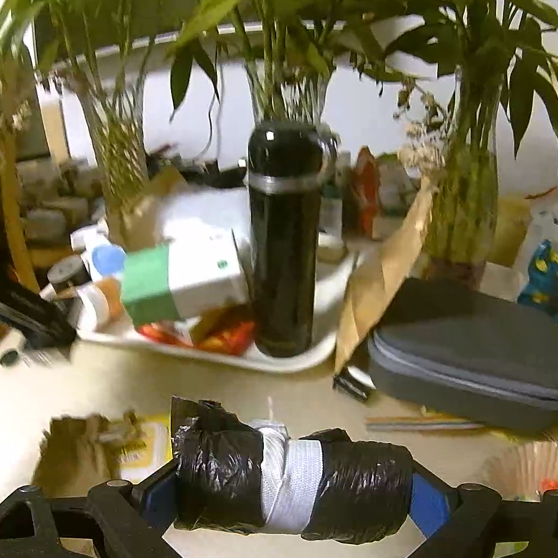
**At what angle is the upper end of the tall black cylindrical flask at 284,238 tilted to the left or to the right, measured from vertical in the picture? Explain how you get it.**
Ends: upper 286,121; lower 284,357
Result: 0 degrees

